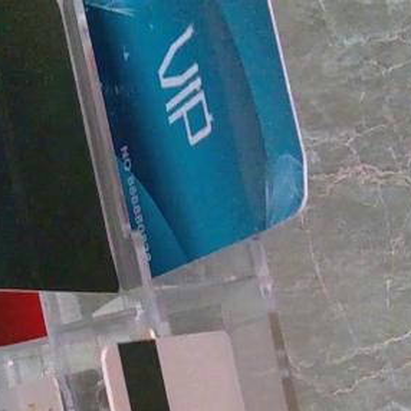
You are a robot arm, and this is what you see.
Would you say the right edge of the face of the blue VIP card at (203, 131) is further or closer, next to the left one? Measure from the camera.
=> closer
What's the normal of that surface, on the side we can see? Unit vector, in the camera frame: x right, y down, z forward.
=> [-0.64, -0.02, -0.76]
